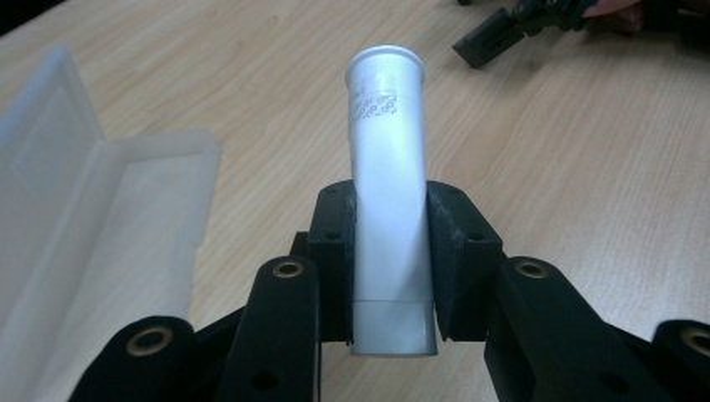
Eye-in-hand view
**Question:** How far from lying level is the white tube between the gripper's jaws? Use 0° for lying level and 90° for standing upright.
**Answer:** 12°

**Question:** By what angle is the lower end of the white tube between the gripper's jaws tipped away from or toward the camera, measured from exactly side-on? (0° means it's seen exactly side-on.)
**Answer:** Toward by 25°

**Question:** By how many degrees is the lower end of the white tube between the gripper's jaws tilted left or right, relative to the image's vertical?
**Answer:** Right by 2°

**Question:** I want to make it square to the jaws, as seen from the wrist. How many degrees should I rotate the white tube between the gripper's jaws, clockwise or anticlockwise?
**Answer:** 0°

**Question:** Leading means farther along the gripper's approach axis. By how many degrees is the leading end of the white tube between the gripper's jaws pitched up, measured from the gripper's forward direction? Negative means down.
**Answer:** 52

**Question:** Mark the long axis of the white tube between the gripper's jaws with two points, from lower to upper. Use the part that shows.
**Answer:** (395, 354) and (383, 46)

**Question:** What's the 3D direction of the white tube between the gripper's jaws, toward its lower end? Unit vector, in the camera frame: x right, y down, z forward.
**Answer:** (0.00, 0.93, -0.36)

